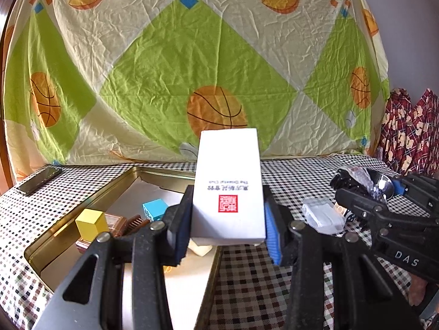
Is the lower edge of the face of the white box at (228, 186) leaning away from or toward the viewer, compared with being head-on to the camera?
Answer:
toward
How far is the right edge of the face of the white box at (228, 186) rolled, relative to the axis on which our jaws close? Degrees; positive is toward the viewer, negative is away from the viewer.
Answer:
3
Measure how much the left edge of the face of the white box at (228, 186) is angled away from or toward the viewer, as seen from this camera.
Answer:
2° away
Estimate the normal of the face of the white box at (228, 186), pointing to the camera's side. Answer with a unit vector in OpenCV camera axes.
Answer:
[-0.07, -0.51, -0.86]
